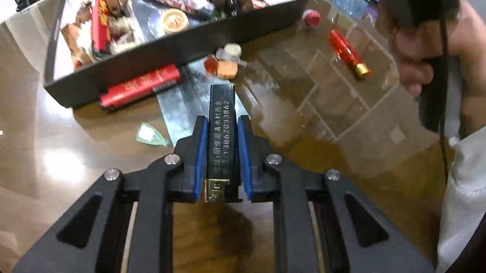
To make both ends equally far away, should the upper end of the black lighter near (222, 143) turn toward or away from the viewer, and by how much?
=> Turn it toward the viewer by 25 degrees
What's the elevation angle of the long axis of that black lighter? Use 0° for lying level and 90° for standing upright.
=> 4 degrees
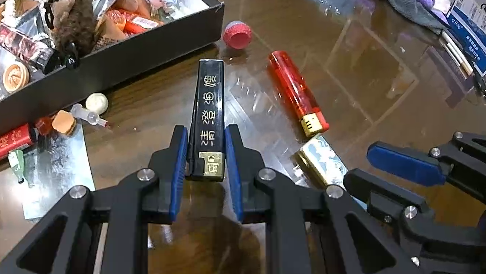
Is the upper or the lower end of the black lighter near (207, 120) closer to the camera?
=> Lower
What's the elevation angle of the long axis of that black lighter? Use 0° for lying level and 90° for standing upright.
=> 2 degrees
